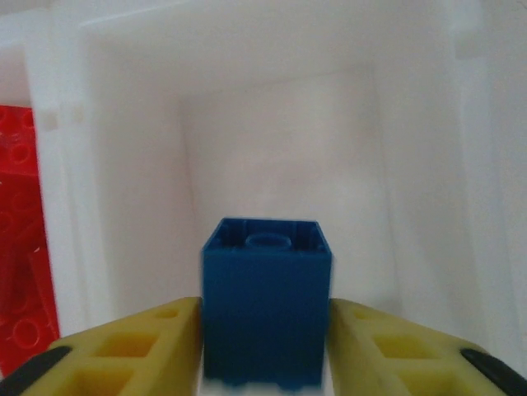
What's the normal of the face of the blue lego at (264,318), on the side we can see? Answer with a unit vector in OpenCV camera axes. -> x=-0.03, y=0.19, z=-0.98
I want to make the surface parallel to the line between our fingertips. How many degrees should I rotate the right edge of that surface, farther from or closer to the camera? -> Turn it 1° farther from the camera
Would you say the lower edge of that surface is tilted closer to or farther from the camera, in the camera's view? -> Farther from the camera
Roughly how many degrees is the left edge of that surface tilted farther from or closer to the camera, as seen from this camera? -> 2° farther from the camera
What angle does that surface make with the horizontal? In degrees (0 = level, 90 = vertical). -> 11°
